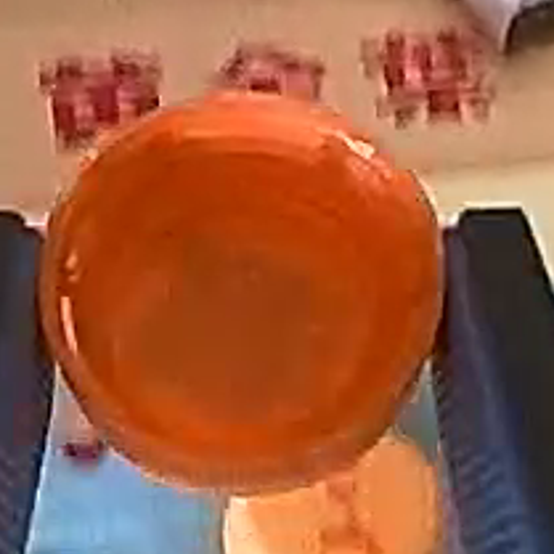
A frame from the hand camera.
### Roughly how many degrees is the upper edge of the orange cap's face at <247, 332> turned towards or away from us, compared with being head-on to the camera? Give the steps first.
Normal (right, down, forward): (0.10, 0.06, -0.99)
Result: 5° towards

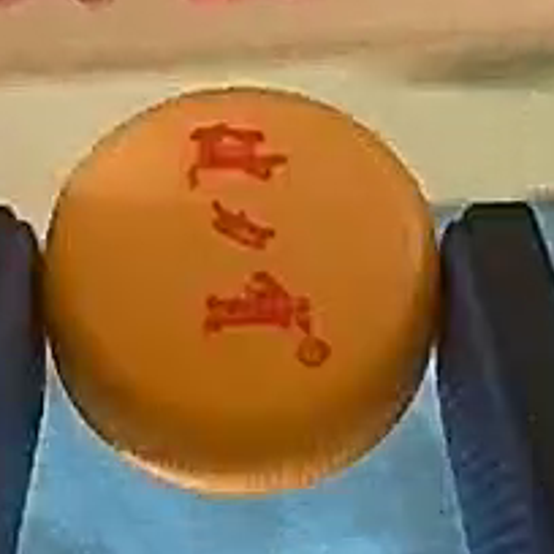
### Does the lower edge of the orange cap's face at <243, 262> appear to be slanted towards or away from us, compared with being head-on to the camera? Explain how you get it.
Normal (right, down, forward): (0.05, -0.38, -0.92)
Result: towards

